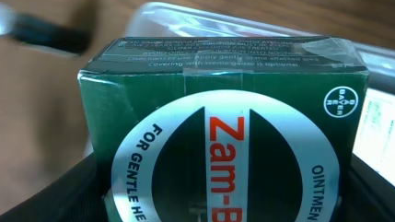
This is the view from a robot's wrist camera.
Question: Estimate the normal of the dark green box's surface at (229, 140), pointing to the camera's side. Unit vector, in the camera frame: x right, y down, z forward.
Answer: x=-0.08, y=0.49, z=-0.87

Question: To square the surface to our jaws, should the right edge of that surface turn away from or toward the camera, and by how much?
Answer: turn it 1 degree toward the camera

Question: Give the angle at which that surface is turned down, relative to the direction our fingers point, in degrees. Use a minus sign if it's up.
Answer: -6

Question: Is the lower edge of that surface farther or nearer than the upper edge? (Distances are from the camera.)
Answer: farther

